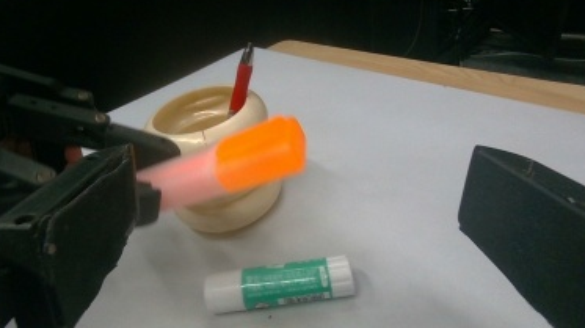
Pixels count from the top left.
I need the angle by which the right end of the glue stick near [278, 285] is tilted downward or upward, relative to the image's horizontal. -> upward by 8°
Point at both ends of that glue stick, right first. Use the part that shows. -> [351, 275] and [204, 295]
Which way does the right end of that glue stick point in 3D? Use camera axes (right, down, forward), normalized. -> x=0.99, y=-0.17, z=-0.02
